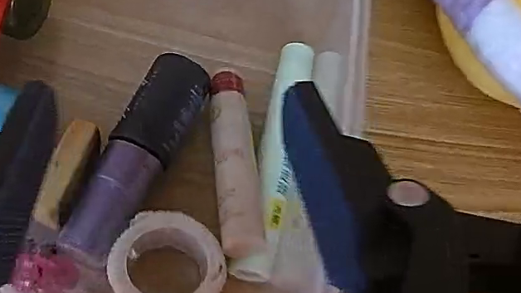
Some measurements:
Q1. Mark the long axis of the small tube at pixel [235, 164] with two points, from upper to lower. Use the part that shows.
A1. [222, 71] and [247, 257]

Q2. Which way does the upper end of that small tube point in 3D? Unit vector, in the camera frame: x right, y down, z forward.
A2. (-0.15, -0.83, 0.54)

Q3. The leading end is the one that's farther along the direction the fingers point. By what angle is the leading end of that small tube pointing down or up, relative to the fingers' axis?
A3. up by 21°

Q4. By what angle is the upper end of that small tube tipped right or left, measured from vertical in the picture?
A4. left by 7°

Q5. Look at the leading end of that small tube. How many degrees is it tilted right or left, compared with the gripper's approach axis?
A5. left by 1°

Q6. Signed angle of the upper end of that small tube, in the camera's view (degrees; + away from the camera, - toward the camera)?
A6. 32

